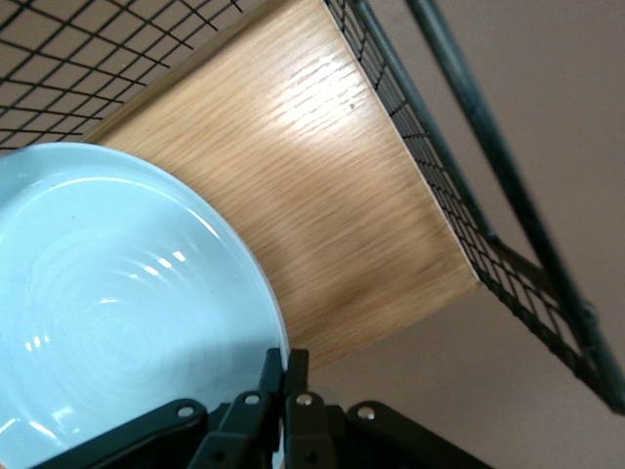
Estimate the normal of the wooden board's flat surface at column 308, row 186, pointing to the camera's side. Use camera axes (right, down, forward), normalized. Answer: [-0.09, 0.25, -0.96]
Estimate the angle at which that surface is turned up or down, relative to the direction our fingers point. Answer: down by 8 deg
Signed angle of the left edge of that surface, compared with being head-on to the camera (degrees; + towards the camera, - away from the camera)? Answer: -6
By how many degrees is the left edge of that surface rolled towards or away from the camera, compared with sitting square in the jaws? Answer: away from the camera by 5 deg
